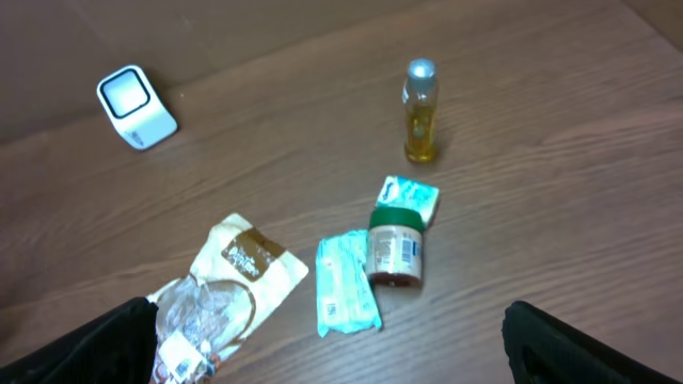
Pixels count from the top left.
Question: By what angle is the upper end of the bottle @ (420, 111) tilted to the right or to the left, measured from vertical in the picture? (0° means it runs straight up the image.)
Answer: 0 deg

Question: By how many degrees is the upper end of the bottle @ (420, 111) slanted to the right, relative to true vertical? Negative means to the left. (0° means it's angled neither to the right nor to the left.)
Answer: 0

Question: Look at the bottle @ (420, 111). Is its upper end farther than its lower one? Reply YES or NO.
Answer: NO

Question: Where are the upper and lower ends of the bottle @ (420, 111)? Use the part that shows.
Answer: (420, 58) and (420, 161)

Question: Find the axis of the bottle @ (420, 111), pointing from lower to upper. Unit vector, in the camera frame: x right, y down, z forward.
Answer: (-0.18, -0.55, -0.81)

